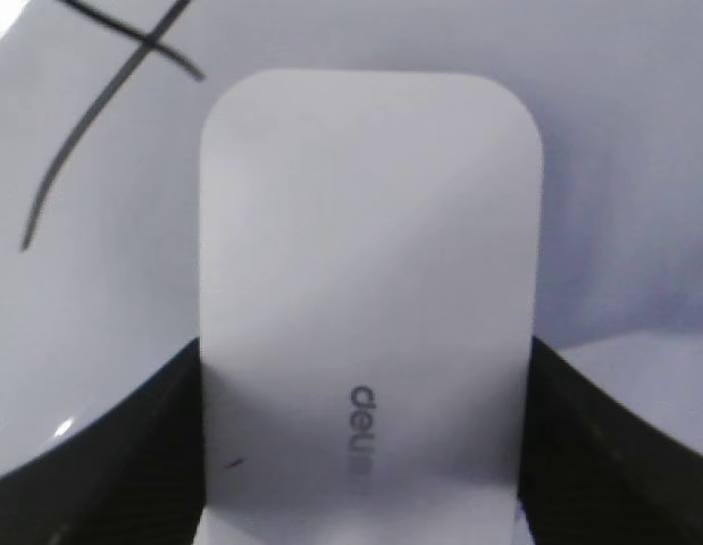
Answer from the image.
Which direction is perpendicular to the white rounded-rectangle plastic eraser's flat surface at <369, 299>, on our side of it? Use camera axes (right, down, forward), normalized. x=-0.02, y=0.16, z=-0.99
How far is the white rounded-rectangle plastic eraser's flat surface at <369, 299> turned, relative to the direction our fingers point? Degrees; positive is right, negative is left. -1
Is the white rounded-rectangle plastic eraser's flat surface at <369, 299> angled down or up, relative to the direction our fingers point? Up.
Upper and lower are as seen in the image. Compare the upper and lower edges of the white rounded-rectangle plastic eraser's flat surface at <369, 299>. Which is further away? Lower.
